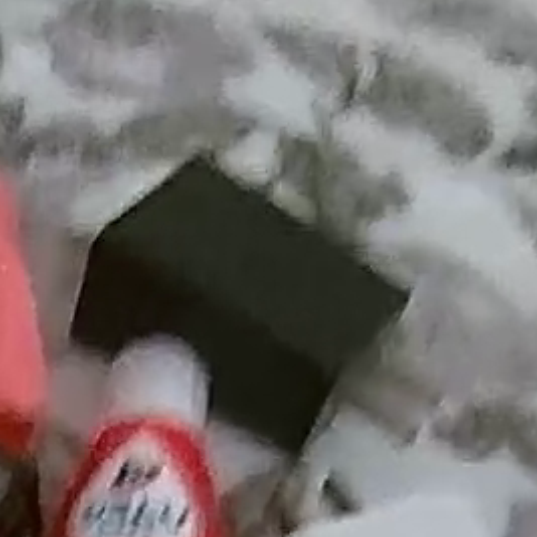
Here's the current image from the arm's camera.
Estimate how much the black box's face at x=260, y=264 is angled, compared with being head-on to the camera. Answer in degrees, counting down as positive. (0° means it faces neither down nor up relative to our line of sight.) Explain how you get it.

Normal (right, down, forward): [0.34, -0.69, -0.64]
Result: -47

